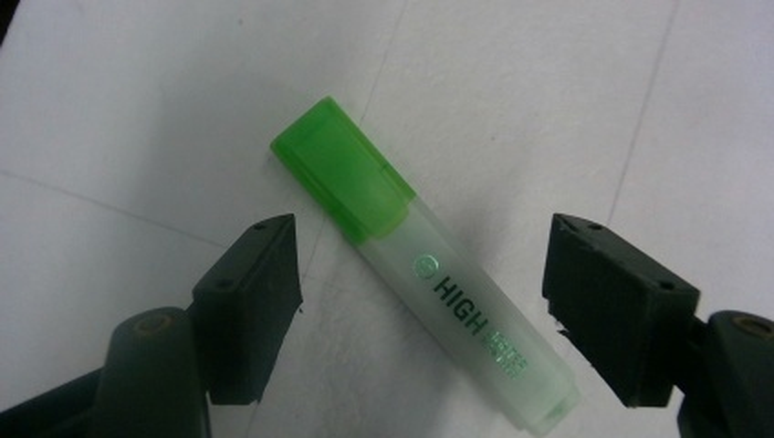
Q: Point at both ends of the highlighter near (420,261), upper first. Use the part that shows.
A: (294,121) and (562,419)
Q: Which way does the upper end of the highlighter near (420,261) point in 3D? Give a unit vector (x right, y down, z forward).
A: (-0.67, -0.74, -0.06)
